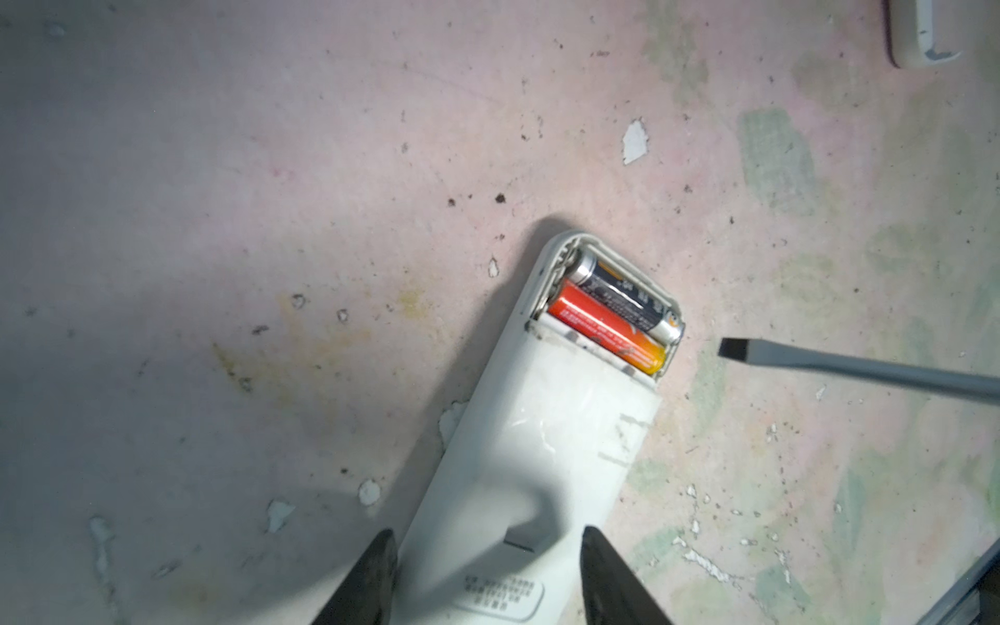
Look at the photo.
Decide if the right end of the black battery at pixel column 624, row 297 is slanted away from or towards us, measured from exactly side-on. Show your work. Ends: right column 681, row 337; left column 571, row 260
Axis, left to right (right, down, forward): [0.83, 0.45, 0.32]
Result: away
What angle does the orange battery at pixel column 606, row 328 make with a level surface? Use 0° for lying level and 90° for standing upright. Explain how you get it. Ends: right column 663, row 364; left column 554, row 294
Axis, left to right (right, down, forward): [0.83, 0.44, 0.34]
Up: [0.33, 0.07, -0.94]
Result: 0°
